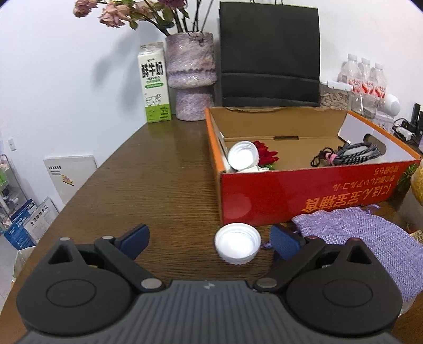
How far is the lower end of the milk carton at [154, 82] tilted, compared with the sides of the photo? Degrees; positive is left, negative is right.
-7
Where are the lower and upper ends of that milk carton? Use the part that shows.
[159, 121] and [149, 43]
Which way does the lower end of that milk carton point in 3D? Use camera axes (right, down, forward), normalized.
(0.06, 0.86, 0.51)
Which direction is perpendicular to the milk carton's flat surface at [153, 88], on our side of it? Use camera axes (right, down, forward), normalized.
(0.13, 0.50, -0.85)
